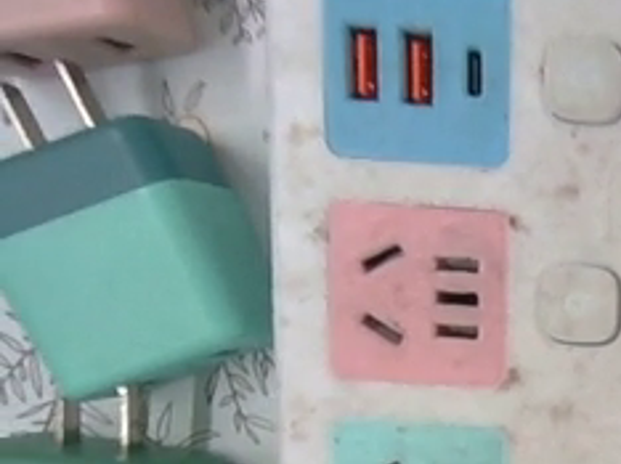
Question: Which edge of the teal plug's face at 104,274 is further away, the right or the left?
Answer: left

